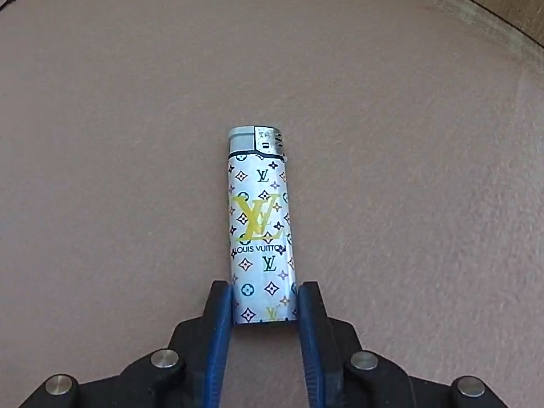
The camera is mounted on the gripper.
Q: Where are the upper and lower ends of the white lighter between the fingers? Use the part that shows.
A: <251, 125> and <268, 323>
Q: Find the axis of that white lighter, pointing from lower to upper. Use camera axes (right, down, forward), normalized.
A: x=-0.09, y=-0.91, z=0.39
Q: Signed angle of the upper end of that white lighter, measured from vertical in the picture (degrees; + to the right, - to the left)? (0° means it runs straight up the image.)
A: -5
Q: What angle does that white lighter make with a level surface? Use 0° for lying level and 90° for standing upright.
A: 2°
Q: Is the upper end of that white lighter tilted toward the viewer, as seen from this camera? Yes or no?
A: no
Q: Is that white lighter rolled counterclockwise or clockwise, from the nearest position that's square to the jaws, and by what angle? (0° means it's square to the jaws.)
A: 6° CCW
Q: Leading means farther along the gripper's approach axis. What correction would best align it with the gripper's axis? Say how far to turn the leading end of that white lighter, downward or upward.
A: turn it 51° down
